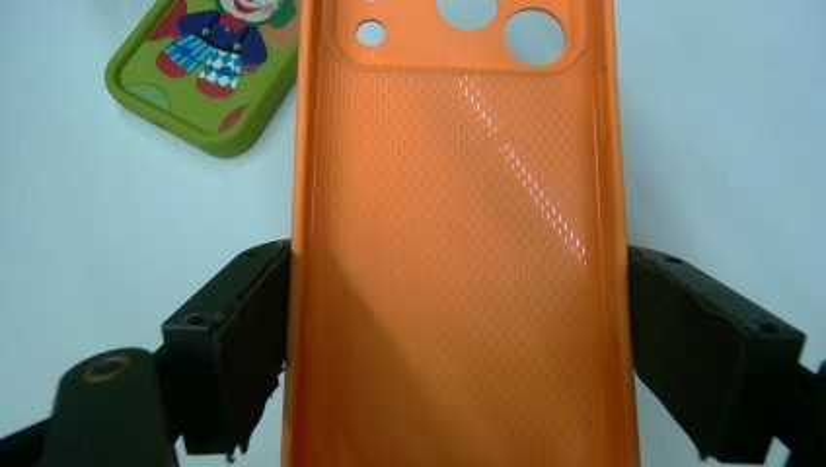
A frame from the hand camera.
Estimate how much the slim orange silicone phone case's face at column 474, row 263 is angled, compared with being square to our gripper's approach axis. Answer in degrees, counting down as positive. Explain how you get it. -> Normal (right, down, forward): x=0.01, y=-0.17, z=-0.98
Fingers: x=0.00, y=-0.31, z=0.95
Result: -28
